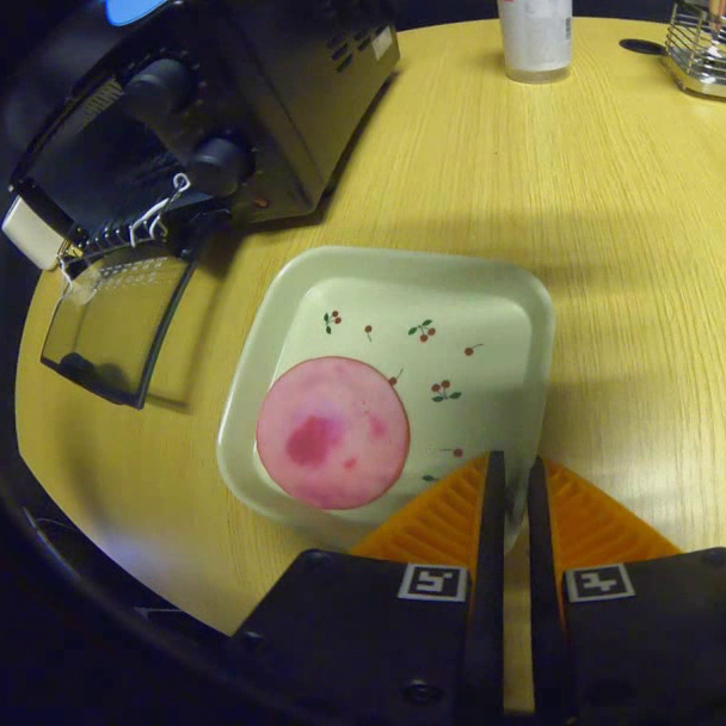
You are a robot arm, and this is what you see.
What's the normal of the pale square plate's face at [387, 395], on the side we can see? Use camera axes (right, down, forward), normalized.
(-0.41, -0.27, -0.87)
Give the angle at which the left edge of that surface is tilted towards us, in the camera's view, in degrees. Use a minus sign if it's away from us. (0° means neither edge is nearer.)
-21
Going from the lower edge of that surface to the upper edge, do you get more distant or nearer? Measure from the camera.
more distant
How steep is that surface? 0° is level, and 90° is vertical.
1 degree
